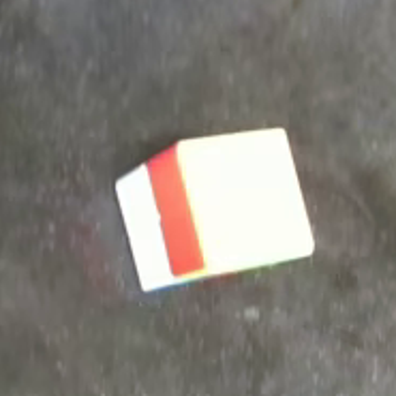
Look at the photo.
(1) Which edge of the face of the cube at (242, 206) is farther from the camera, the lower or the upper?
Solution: The upper edge
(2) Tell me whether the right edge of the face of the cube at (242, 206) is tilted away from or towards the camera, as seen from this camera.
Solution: Away from the camera
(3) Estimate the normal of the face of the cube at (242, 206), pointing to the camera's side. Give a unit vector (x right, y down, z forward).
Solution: [0.51, -0.23, -0.83]
